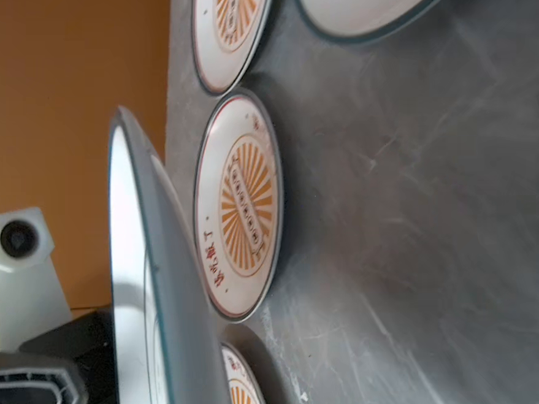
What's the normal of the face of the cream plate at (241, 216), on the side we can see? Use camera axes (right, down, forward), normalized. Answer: [-0.87, -0.03, -0.49]
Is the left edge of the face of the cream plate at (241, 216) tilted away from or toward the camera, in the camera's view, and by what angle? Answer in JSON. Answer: {"direction": "away", "degrees": 64}
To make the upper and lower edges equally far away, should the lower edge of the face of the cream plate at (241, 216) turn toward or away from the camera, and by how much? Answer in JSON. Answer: {"turn": "away", "degrees": 2}
